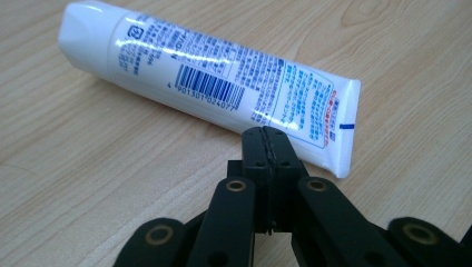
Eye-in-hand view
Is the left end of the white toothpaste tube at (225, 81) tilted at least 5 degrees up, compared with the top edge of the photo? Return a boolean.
true
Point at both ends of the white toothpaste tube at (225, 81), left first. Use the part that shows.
(61, 27) and (369, 128)
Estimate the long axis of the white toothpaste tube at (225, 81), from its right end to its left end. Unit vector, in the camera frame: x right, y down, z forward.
[-0.95, -0.28, -0.16]
